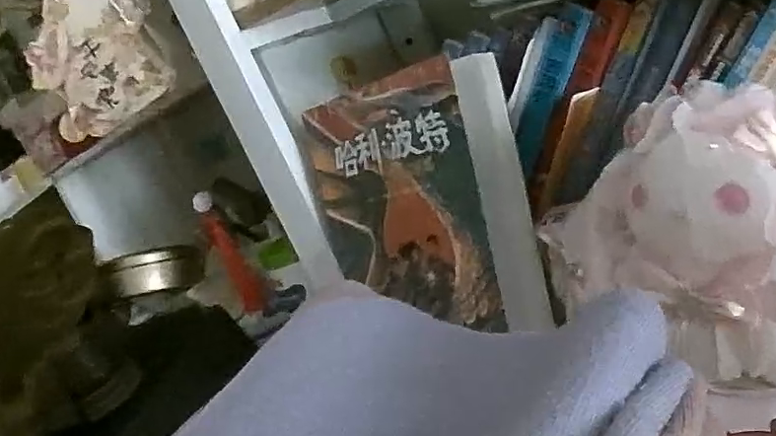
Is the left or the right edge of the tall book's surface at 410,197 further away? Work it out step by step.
Normal (right, down, forward): (-0.72, 0.20, -0.66)
Result: The left edge
